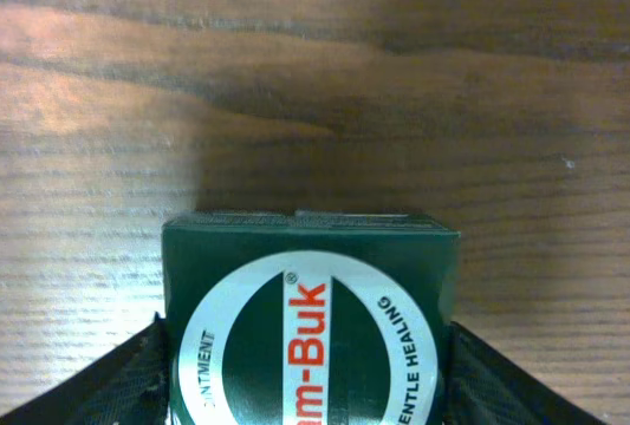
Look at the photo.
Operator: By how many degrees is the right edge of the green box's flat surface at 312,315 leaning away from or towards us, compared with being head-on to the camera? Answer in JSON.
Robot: {"direction": "away", "degrees": 1}
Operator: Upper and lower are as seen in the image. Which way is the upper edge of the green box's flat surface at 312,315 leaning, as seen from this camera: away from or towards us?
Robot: Towards
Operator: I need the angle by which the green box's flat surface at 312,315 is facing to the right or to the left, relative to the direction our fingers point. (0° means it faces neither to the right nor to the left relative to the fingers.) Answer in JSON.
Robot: {"direction": "none", "degrees": 0}
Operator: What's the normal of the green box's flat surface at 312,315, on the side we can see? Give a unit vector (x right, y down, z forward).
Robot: (0.02, 0.08, -1.00)
